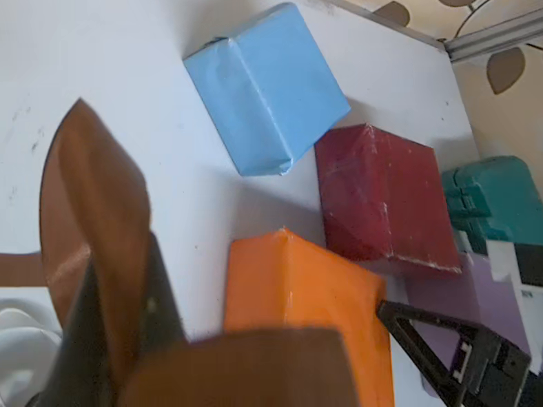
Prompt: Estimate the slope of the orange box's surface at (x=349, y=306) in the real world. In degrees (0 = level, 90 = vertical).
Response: 2°

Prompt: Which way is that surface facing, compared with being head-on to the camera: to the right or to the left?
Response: To the right

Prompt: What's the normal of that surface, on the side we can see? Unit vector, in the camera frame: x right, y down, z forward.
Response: x=0.74, y=-0.13, z=-0.67

